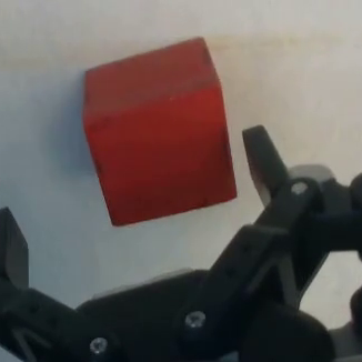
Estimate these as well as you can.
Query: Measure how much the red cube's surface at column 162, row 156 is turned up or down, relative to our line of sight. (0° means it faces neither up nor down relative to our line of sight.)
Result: down by 28 degrees
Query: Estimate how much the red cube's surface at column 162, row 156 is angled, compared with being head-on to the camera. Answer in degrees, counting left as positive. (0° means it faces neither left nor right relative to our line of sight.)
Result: -2
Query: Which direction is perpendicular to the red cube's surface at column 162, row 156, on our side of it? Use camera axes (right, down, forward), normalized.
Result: [0.05, 0.50, -0.87]
